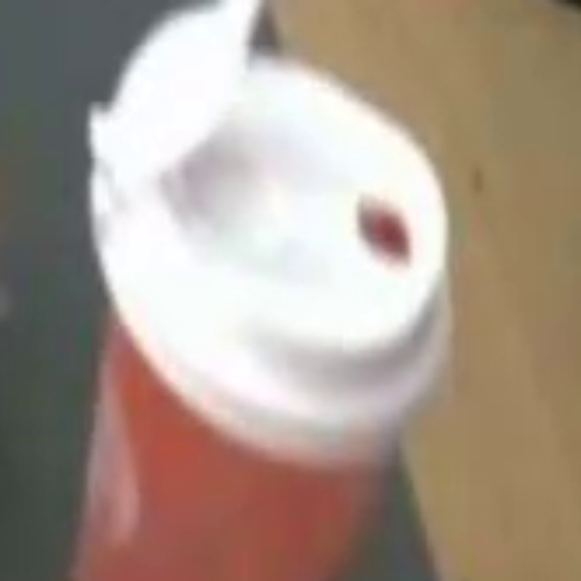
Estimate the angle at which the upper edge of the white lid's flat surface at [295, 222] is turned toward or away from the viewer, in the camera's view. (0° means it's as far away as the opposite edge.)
Away from the viewer by 47 degrees

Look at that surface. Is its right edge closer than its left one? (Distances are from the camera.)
No

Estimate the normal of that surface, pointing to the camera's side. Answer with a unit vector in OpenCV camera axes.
[0.26, -0.69, -0.68]

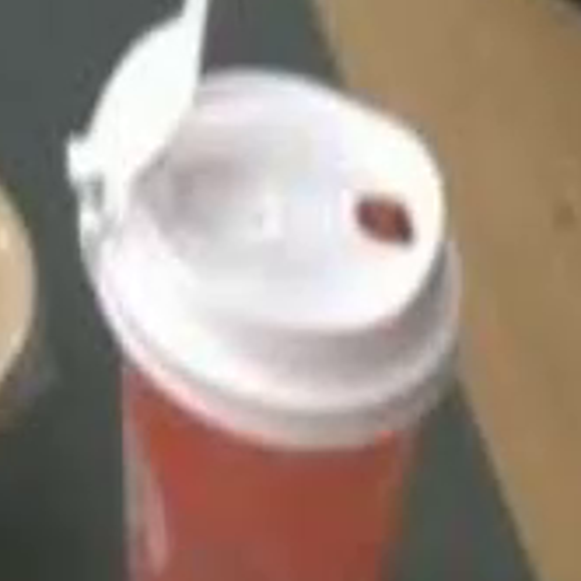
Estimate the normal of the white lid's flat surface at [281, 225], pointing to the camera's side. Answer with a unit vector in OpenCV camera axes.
[0.08, -0.78, -0.62]

